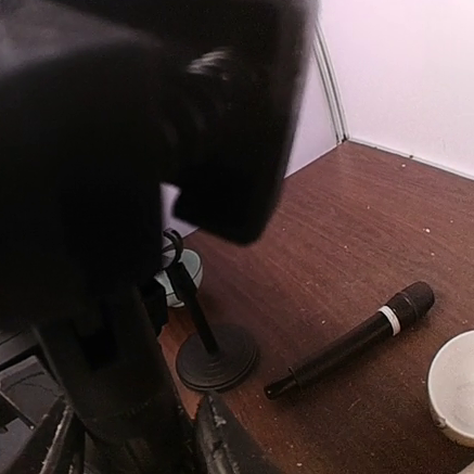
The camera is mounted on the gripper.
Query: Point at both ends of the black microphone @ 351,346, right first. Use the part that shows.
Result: 431,289 and 265,393
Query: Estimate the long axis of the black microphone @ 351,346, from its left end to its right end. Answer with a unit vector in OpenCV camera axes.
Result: [0.88, -0.47, 0.09]
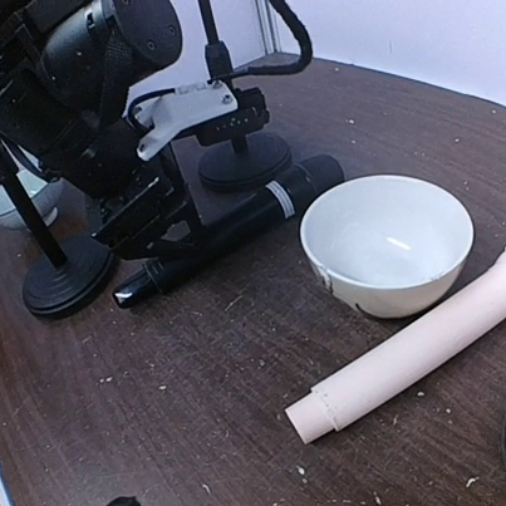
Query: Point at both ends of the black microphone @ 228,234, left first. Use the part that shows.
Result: 120,309 and 339,164
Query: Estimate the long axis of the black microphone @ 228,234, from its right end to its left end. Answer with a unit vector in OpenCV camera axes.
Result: [-0.82, 0.55, -0.18]
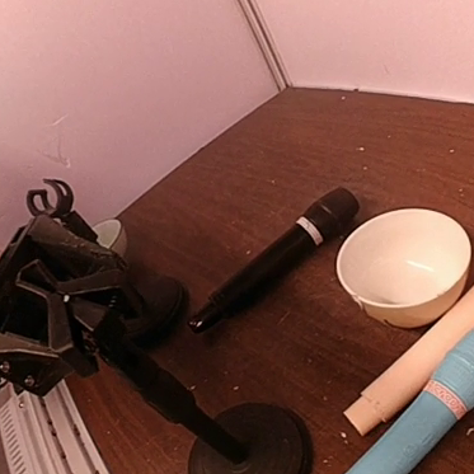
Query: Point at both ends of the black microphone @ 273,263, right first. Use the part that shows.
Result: 354,197 and 193,330
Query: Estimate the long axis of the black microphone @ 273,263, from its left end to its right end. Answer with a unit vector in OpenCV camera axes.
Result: [0.77, -0.63, 0.10]
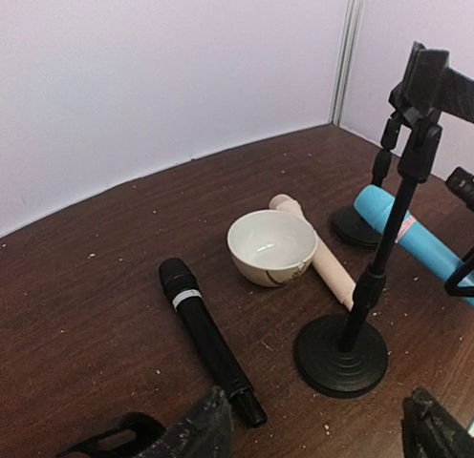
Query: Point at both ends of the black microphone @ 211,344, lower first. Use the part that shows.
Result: 261,425 and 168,259
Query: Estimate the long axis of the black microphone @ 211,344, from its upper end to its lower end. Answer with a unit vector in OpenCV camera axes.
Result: [0.45, 0.62, -0.65]
